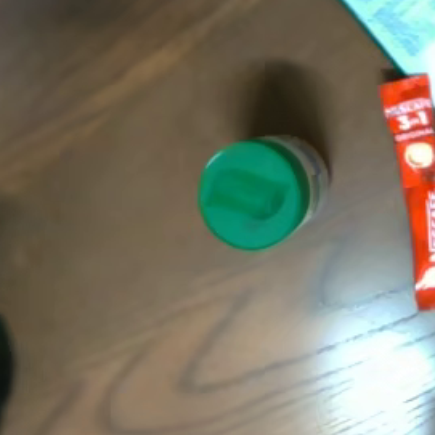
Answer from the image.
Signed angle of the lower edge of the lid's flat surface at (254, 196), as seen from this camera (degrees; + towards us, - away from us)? -9
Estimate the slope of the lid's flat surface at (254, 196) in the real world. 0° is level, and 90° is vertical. 1°
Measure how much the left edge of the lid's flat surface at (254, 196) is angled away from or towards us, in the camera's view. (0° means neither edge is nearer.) away by 20°
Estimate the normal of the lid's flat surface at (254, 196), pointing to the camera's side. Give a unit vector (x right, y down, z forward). [-0.40, 0.18, -0.90]
